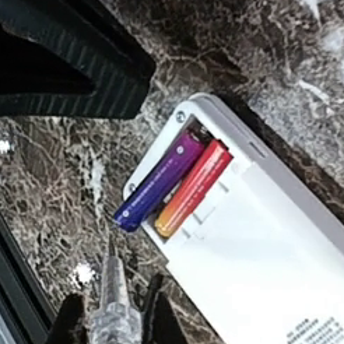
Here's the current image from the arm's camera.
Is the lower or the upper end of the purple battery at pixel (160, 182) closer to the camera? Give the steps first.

Ends: lower (121, 226); upper (198, 136)
Axis, upper to lower (right, down, forward): (-0.59, 0.70, 0.41)
Result: the upper end

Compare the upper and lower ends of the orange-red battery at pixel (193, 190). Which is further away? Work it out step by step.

Ends: upper (225, 145); lower (159, 234)
Axis, lower to upper (right, down, forward): (0.50, -0.72, -0.48)
Result: the lower end

